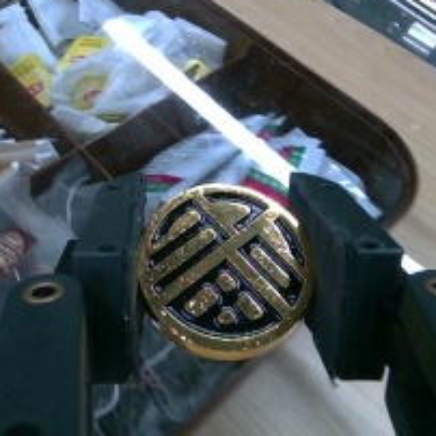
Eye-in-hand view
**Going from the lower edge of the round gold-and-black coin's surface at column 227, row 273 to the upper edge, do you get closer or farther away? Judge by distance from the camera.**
farther away

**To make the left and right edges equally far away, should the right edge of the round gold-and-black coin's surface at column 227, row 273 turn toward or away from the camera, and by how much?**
turn it toward the camera by 3°

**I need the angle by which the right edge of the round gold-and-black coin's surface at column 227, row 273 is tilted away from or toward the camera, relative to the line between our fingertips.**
toward by 2°

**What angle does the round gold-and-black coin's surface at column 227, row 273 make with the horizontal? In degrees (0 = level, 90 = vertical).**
7°

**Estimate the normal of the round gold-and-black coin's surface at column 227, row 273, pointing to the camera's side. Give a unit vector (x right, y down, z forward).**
(0.04, -0.52, -0.86)

